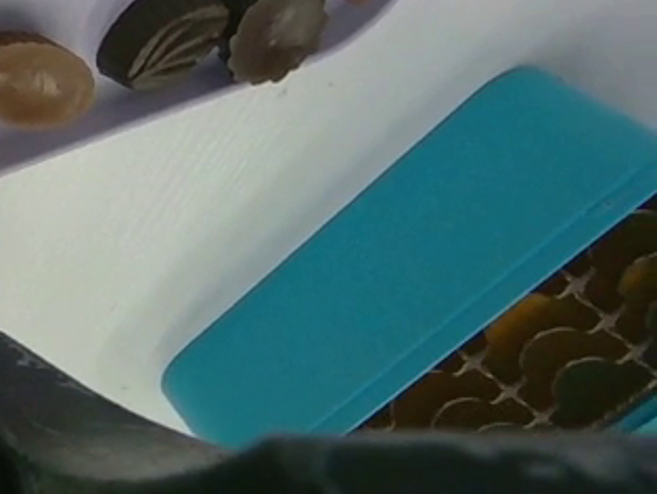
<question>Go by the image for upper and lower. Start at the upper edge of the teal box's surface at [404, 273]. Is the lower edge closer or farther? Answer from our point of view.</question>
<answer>Closer</answer>
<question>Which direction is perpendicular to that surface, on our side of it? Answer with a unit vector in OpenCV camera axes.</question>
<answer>[-0.35, -0.32, -0.88]</answer>
